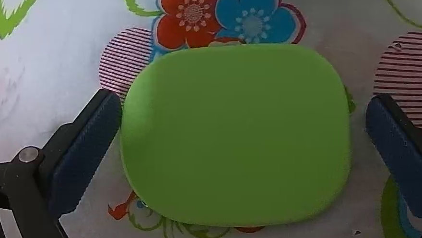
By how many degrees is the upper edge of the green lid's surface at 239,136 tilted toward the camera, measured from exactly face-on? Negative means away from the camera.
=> -2
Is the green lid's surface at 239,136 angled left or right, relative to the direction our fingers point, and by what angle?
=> Left by 6 deg
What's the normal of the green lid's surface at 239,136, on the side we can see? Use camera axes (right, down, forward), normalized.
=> (-0.16, -0.10, -0.98)
